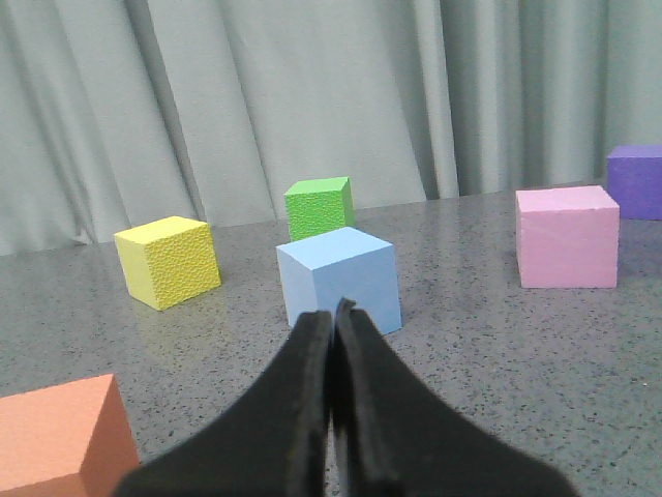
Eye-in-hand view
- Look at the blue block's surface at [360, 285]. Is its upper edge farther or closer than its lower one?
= Closer.
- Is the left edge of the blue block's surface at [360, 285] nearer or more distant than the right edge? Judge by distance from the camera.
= Nearer.
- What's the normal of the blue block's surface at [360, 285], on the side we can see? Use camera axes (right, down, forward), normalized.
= (0.46, 0.23, -0.86)
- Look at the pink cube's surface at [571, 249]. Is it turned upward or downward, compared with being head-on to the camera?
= Down.
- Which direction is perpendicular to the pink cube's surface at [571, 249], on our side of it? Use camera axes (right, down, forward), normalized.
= (-0.30, 0.35, -0.89)
